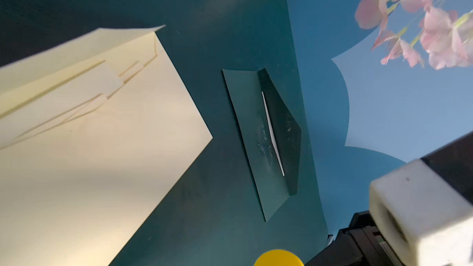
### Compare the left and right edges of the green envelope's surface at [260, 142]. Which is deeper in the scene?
the right edge

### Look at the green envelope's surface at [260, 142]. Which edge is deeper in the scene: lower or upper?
the upper edge

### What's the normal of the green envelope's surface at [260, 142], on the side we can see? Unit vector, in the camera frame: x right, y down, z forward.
(0.80, -0.24, -0.55)

